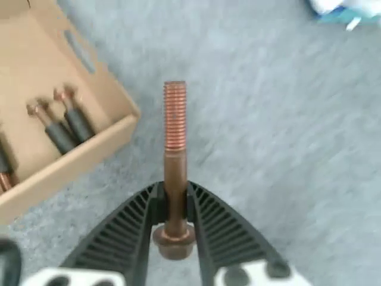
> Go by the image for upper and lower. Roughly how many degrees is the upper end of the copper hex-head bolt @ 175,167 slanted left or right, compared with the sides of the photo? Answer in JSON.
{"direction": "none", "degrees": 0}
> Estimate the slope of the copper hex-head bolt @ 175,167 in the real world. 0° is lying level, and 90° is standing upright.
17°.
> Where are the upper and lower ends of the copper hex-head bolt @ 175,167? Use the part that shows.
175,81 and 175,259
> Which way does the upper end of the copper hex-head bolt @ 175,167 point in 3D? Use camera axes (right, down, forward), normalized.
x=0.00, y=-1.00, z=-0.03
